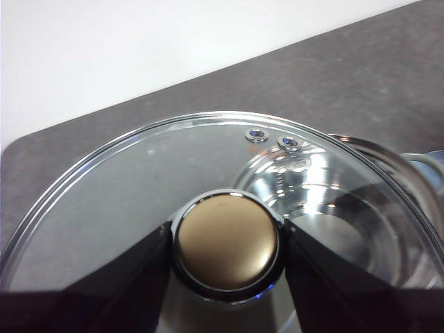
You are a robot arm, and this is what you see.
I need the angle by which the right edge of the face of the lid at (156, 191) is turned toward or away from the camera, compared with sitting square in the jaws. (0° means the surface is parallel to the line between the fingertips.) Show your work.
Normal (right, down, forward): x=-0.02, y=-0.49, z=-0.87
Line between the fingertips: x=1.00, y=-0.01, z=-0.02
Result: 0°.

